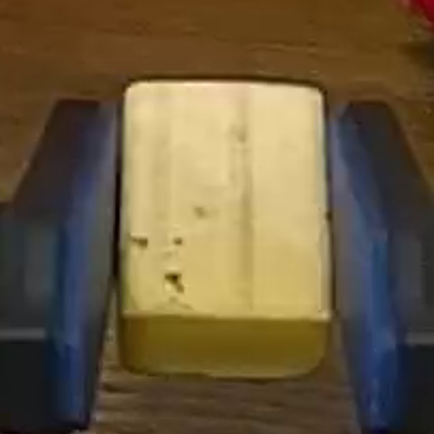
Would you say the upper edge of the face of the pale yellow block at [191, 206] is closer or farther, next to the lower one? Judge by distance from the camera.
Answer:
Farther
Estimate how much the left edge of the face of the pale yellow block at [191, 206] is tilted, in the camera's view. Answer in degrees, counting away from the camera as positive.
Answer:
1
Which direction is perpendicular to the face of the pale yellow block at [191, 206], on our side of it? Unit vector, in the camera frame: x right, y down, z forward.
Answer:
[0.00, -0.52, -0.85]
